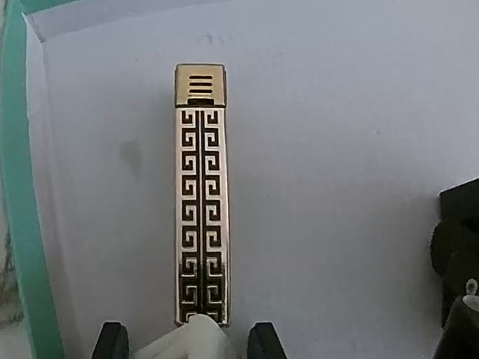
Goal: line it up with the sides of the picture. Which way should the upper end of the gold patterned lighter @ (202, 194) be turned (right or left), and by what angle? turn it right by 1°
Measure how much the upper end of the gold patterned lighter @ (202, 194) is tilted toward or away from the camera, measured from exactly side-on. away by 16°
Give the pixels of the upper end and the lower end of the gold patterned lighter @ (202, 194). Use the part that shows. (199, 64) and (203, 325)
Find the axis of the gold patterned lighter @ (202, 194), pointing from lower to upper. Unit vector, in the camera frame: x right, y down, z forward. [-0.03, -0.96, 0.29]
